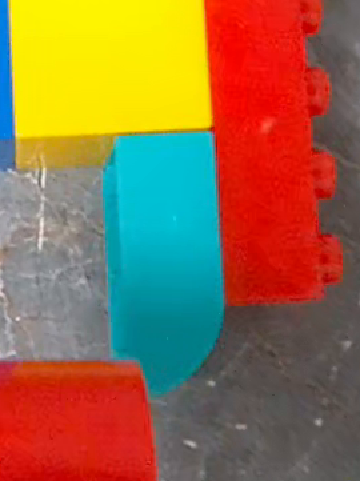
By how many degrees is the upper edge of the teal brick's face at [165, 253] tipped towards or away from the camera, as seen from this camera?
Away by 6 deg
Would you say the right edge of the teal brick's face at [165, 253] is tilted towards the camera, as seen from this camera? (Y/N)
N
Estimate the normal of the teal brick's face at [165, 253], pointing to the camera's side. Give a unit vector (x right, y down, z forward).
x=0.17, y=-0.11, z=-0.98
